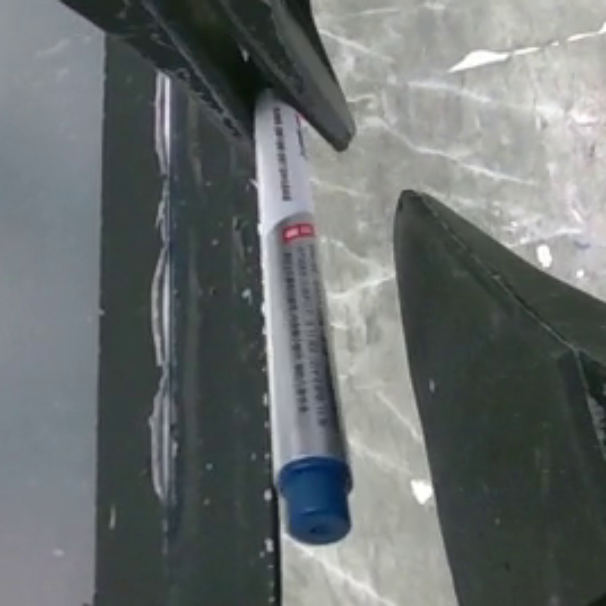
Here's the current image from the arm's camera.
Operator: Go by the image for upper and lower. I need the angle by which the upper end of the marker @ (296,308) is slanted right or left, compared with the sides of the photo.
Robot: 6° left
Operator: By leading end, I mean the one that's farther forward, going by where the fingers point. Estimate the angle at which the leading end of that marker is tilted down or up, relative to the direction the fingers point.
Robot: 15° down
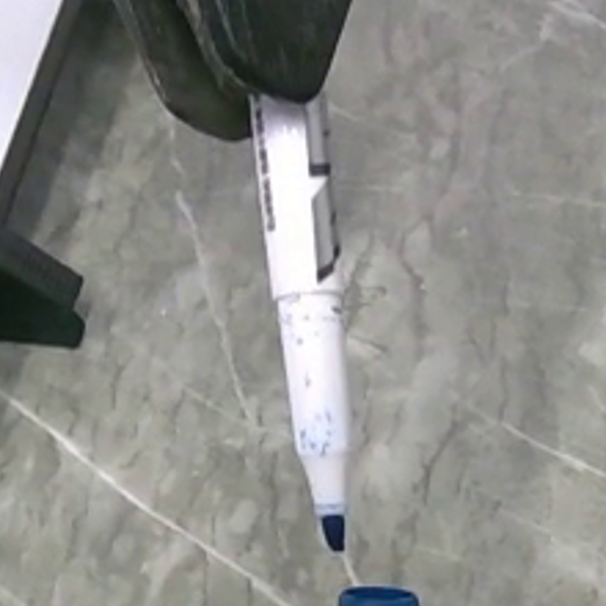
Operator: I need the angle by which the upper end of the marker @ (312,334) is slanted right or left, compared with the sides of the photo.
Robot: 6° left
